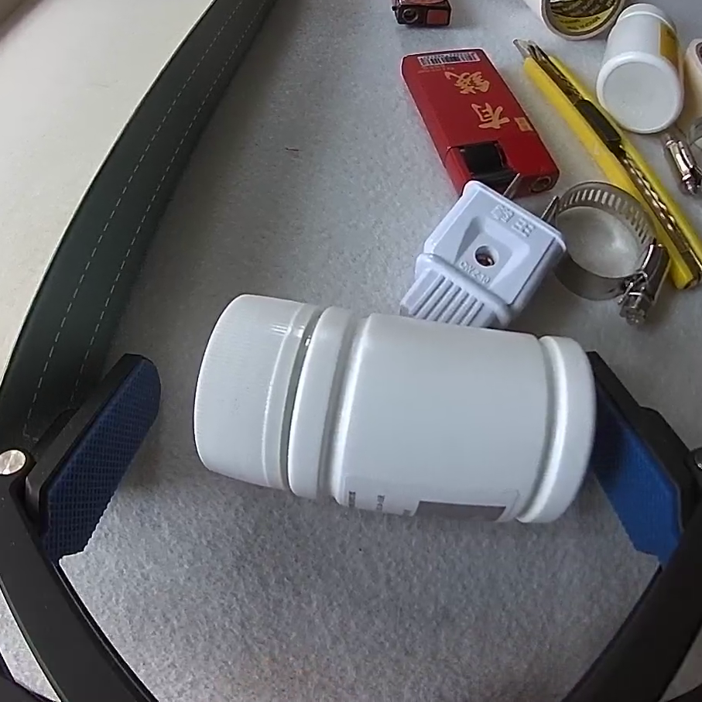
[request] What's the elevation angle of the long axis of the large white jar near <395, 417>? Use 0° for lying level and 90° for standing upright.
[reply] 2°
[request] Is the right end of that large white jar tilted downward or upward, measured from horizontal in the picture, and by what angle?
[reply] Downward by 9°
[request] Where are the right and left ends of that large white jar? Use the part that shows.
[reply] <594, 437> and <198, 375>
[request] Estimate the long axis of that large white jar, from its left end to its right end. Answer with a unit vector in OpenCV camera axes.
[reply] x=0.98, y=0.17, z=-0.12
